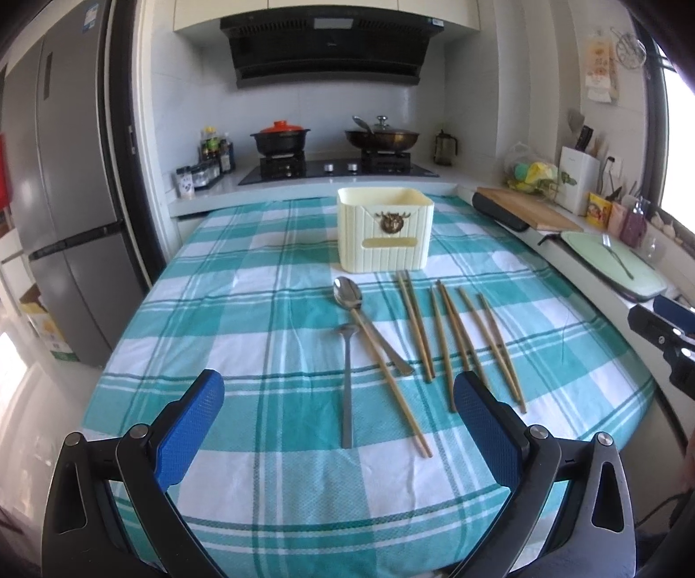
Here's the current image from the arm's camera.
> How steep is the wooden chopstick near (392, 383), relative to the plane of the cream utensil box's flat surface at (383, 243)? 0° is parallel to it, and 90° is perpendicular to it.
79 degrees
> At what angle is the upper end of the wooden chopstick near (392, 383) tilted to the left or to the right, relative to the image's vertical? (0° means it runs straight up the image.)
left by 27 degrees
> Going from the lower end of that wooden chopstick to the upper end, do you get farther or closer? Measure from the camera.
farther
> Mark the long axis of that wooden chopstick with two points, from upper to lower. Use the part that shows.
(353, 307) and (430, 457)
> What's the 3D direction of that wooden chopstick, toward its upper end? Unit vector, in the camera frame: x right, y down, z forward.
x=-0.29, y=-0.53, z=0.80
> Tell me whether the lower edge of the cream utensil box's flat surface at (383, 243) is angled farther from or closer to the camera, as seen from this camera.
farther
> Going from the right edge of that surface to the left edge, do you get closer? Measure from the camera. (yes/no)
yes
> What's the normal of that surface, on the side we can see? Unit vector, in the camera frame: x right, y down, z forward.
x=0.10, y=0.57, z=-0.81
